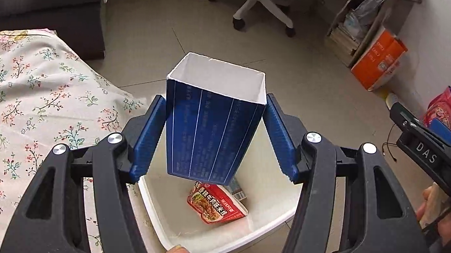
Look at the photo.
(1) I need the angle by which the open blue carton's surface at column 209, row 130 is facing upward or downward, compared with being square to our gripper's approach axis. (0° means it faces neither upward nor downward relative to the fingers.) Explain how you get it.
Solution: Normal (right, down, forward): x=-0.04, y=0.72, z=-0.69
Fingers: x=-0.06, y=-0.60, z=0.79
Result: Down by 9 degrees
